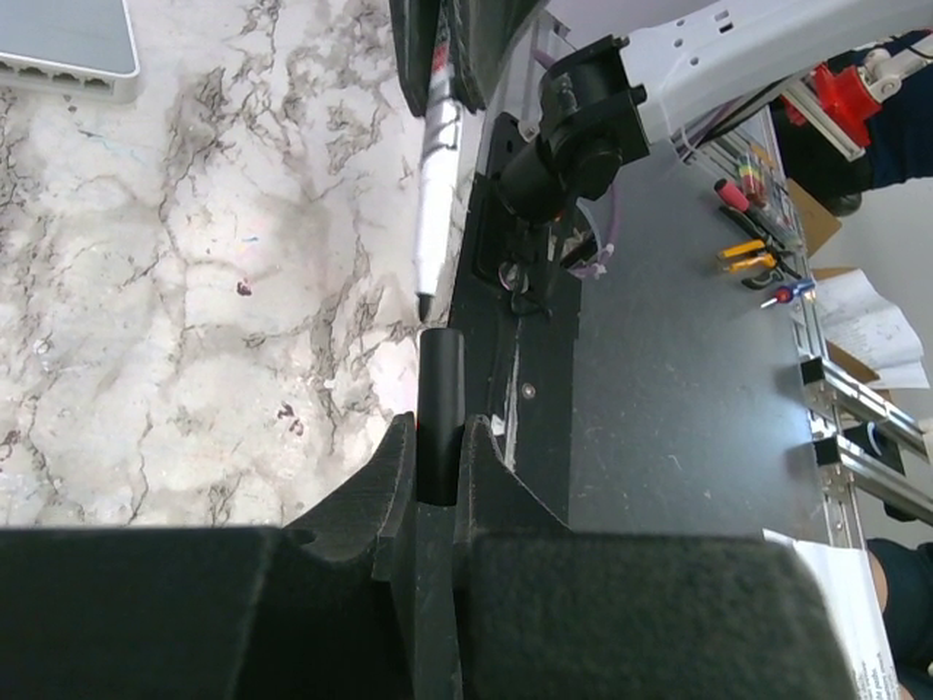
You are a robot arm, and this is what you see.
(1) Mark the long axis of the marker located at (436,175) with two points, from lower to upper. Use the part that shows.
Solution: (426,321) and (448,7)
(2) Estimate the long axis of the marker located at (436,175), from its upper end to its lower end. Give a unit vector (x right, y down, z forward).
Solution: (-0.05, 0.97, -0.25)
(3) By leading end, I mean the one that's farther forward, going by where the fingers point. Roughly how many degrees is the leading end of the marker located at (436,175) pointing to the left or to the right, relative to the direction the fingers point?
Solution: 3° to the right.
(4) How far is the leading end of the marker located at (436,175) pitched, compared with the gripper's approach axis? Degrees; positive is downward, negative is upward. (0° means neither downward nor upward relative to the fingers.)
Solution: -26
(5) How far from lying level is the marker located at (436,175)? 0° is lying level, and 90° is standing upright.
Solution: 11°.
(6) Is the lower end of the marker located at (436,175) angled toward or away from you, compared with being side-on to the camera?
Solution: Toward me.
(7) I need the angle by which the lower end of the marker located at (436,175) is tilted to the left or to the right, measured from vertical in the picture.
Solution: 4° to the left.
